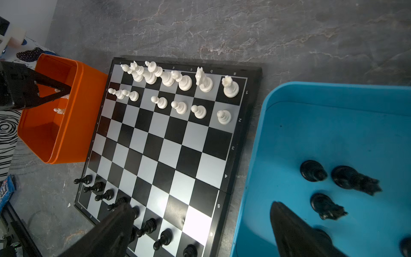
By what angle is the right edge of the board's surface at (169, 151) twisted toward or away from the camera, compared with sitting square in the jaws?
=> 24° toward the camera
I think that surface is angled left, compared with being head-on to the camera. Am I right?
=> Yes
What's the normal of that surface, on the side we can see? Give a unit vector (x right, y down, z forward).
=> [-0.38, -0.12, -0.92]
